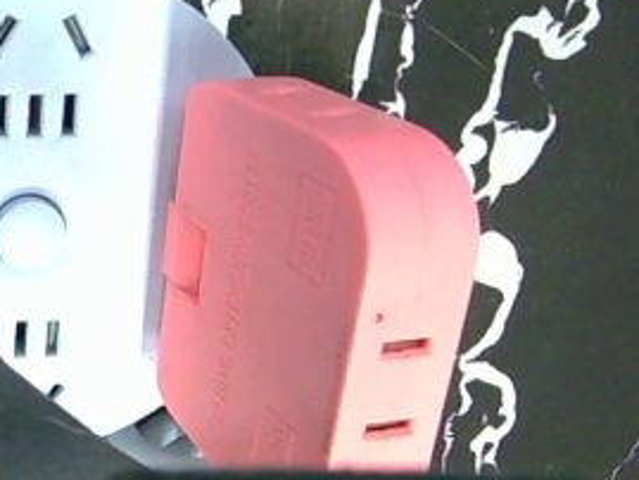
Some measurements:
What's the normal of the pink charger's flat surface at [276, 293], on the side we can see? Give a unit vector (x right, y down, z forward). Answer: (-0.83, 0.11, -0.55)
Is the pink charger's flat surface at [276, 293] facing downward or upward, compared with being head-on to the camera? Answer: down
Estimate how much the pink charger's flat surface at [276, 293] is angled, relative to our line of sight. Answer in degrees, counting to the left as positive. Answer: 59
